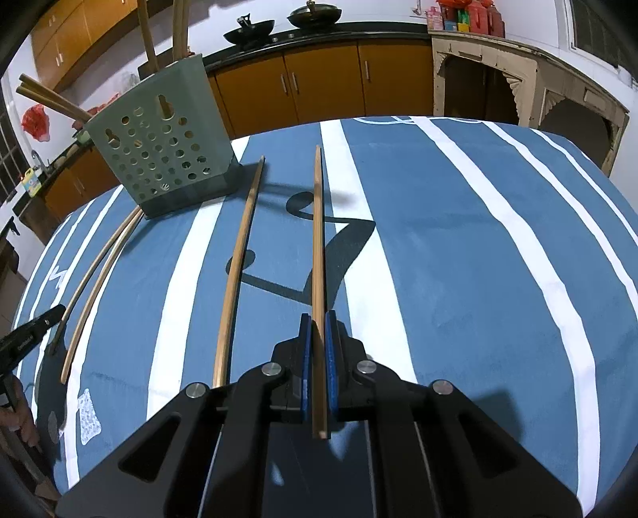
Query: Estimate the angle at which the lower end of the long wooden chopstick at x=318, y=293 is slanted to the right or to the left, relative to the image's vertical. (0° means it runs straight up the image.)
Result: 0°.
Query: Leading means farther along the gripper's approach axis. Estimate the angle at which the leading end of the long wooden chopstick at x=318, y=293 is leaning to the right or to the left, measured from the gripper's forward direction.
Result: 0°.
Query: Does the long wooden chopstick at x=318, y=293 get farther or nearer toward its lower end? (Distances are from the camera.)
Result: Nearer.
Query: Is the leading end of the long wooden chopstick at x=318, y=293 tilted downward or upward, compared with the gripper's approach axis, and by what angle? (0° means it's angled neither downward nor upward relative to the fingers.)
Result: Up by 36°.
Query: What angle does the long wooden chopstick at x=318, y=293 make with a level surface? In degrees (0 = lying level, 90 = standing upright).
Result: 1°.
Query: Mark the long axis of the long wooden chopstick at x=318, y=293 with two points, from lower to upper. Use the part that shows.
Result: x=319, y=439 and x=318, y=145
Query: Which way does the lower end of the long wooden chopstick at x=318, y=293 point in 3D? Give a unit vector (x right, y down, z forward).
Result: x=0.01, y=0.77, z=-0.64
